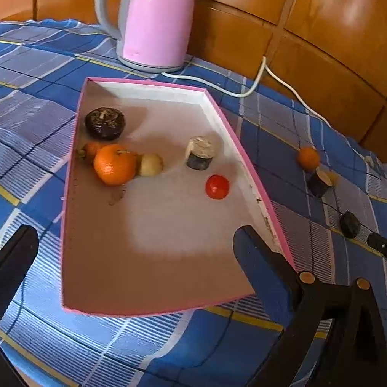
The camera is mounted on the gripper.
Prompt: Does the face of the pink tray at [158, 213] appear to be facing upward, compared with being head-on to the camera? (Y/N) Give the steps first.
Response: Normal (right, down, forward): x=0.32, y=-0.58, z=-0.74
Result: Y

